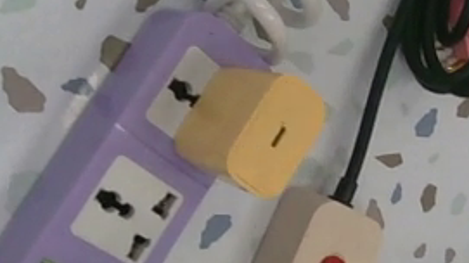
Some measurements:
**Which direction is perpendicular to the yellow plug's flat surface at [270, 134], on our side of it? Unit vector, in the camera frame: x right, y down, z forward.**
[0.47, 0.13, -0.87]

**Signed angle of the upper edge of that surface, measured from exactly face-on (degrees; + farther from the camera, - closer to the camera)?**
-9

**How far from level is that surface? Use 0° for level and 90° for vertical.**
1°

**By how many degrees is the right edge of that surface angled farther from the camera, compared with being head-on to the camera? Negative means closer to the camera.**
32

